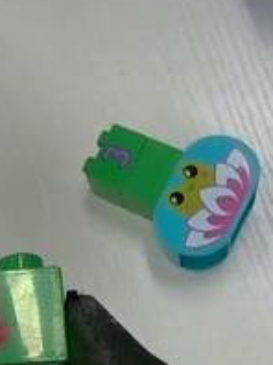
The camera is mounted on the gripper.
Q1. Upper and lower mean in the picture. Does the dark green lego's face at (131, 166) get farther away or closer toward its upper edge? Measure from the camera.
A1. Farther away.

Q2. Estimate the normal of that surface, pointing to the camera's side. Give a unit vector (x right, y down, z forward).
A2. [-0.10, -0.32, -0.94]

